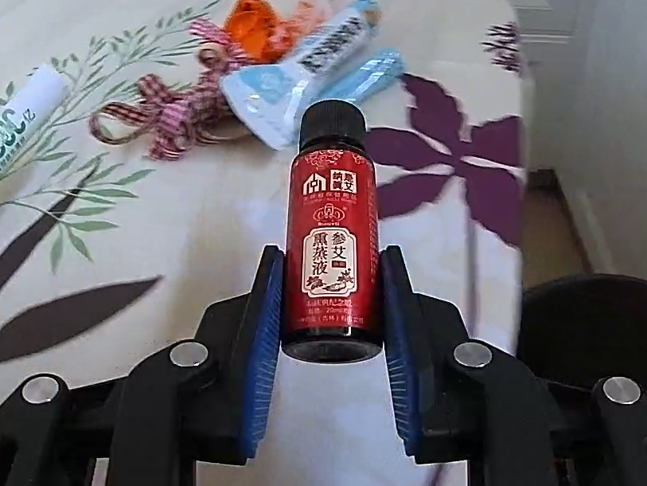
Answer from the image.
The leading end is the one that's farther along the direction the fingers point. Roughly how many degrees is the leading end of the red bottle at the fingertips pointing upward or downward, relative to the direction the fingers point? 36° upward
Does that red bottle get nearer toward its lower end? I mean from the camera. yes
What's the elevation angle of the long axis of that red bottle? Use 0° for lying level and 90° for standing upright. 12°
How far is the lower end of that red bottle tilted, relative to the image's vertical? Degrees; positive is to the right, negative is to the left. 1
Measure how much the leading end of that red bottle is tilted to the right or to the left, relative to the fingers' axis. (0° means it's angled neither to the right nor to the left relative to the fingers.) 1° to the left
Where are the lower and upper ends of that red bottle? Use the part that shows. (334, 362) and (331, 99)
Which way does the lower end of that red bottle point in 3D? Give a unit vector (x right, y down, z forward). x=0.00, y=0.89, z=-0.46
